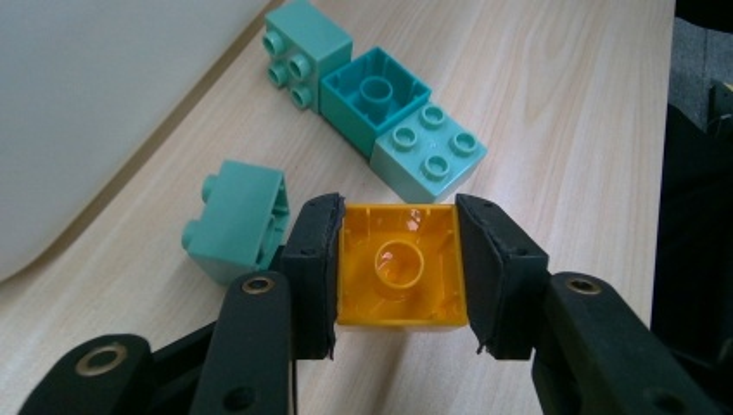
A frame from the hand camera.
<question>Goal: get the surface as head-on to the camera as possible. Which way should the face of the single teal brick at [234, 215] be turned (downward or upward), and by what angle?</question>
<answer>turn it 24 degrees downward</answer>
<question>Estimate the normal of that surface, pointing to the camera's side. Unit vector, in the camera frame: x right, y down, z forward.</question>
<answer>x=0.13, y=-0.43, z=-0.90</answer>
